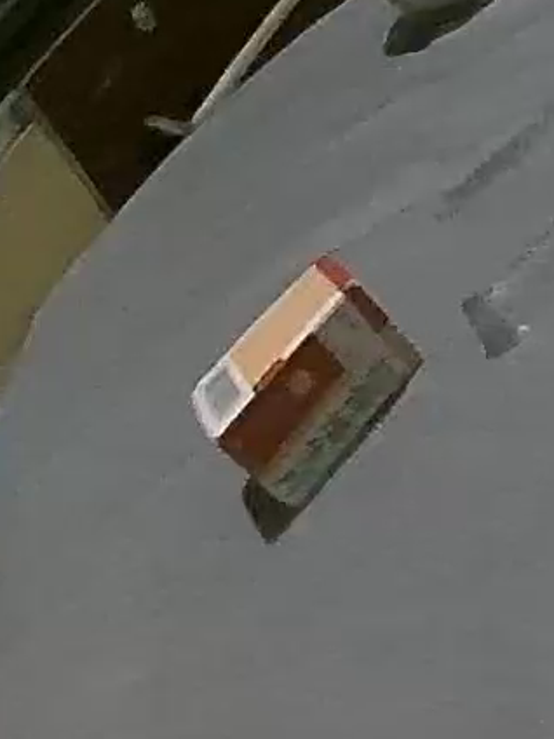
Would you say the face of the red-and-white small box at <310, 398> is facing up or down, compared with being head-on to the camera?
Down.
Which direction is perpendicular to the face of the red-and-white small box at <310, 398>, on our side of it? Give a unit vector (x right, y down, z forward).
[0.25, 0.33, -0.91]
